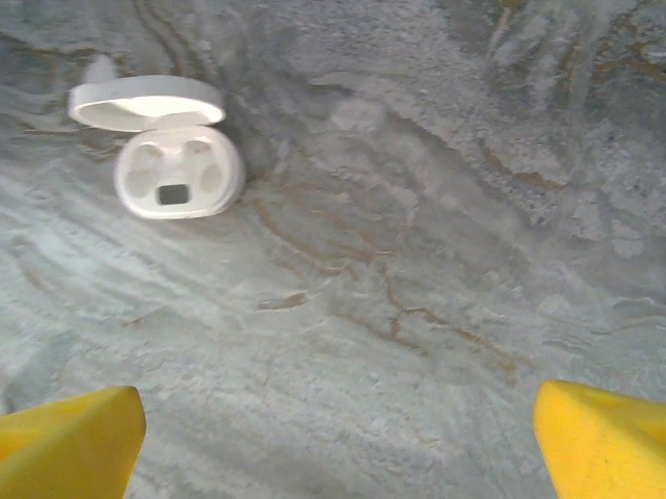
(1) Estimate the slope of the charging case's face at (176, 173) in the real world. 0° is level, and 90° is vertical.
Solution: 2 deg
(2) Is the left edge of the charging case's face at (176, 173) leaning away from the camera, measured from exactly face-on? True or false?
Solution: true
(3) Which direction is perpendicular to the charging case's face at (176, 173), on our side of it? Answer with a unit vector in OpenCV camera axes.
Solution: (-0.16, -0.02, -0.99)
